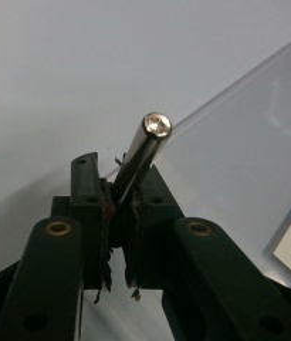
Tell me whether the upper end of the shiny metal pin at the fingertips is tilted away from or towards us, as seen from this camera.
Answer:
Towards.
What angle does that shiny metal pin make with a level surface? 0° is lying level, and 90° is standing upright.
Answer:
79 deg.
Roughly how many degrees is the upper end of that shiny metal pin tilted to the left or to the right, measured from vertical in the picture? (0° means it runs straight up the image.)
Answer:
Right by 30 deg.
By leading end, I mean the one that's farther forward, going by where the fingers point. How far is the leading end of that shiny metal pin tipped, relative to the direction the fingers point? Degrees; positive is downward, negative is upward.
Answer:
57
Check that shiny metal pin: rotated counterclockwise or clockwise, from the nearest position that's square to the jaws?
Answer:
CW.
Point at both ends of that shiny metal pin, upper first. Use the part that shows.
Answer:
x=164, y=115 and x=111, y=206
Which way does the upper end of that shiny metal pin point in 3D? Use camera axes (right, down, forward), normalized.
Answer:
x=0.39, y=-0.62, z=-0.68
